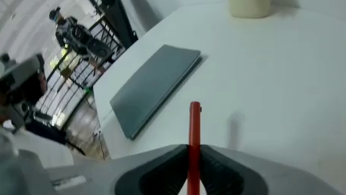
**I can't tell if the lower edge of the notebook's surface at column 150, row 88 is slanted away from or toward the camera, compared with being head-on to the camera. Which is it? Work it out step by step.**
Normal (right, down, forward): (-0.48, -0.49, -0.73)
Result: Toward the camera

